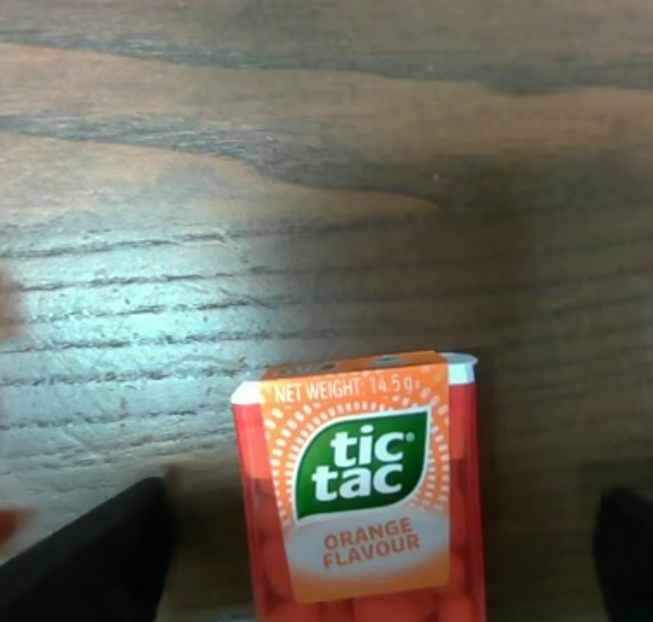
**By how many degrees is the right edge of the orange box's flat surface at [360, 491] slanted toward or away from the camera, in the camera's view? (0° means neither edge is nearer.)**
4° away

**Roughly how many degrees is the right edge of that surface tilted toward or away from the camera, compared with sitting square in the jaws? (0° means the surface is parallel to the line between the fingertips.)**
8° away

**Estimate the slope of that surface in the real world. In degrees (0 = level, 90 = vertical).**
2°

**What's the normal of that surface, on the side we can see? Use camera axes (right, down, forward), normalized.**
x=0.00, y=0.03, z=-1.00

